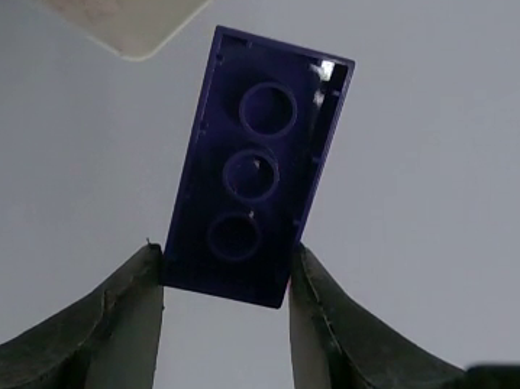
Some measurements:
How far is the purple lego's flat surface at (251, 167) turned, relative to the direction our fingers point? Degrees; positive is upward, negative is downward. 35
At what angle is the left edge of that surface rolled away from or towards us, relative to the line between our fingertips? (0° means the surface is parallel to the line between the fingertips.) 0 deg.
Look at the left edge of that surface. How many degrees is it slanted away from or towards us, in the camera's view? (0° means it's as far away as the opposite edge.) 0 deg.
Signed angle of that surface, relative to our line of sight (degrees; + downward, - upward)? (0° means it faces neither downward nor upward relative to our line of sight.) 14
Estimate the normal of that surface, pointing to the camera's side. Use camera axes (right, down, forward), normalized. [0.02, 0.29, -0.96]
